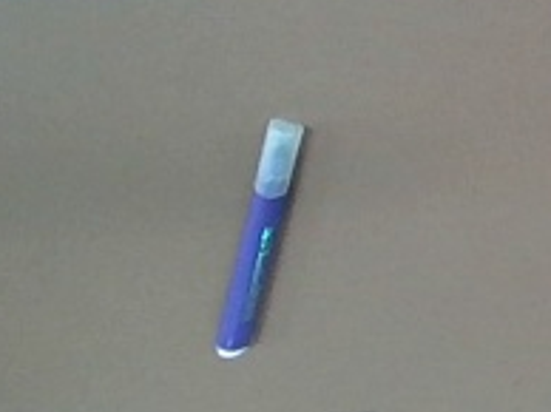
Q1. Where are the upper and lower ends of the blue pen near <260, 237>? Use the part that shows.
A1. <288, 121> and <231, 357>

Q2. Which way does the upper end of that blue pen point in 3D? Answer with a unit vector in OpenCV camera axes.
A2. x=0.17, y=-0.83, z=-0.54

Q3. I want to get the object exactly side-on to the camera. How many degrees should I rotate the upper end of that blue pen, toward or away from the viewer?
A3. turn it away from the viewer by 34 degrees

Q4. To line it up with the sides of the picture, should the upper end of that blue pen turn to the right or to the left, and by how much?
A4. turn it to the left by 14 degrees

